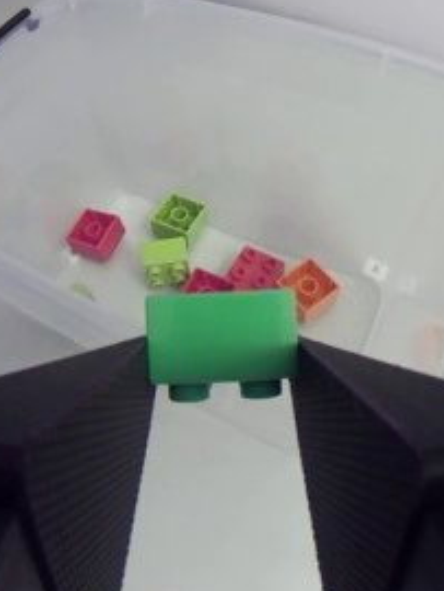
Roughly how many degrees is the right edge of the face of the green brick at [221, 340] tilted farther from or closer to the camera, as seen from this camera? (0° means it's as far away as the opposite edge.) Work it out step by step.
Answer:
Normal (right, down, forward): x=-0.01, y=-0.07, z=-1.00
Result: 0°
